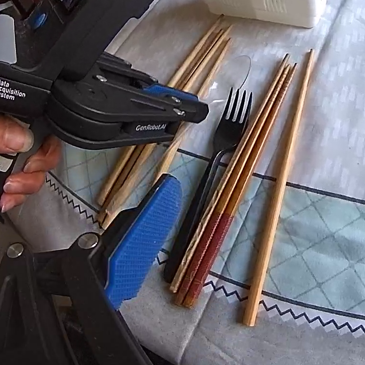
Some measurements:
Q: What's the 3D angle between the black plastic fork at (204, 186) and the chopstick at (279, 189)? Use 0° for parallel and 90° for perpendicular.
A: 7 degrees
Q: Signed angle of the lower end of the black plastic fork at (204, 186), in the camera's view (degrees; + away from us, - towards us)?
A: -7
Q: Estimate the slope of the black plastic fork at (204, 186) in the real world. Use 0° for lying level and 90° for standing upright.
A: 1 degree
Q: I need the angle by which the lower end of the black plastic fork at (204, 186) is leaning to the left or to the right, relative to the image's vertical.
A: left by 23 degrees
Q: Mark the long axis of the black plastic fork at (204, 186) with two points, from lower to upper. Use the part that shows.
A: (166, 281) and (247, 91)
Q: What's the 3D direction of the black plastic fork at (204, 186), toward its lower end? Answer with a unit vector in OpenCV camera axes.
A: x=-0.42, y=0.90, z=-0.09
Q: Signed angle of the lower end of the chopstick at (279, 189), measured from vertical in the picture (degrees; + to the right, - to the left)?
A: -13
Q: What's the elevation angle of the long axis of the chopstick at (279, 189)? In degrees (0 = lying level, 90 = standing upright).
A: 1 degree
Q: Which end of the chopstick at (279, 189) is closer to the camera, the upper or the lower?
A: lower
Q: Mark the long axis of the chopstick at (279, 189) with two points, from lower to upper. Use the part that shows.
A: (246, 325) and (312, 50)
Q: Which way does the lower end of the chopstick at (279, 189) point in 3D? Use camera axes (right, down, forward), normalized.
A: x=-0.34, y=0.92, z=-0.17
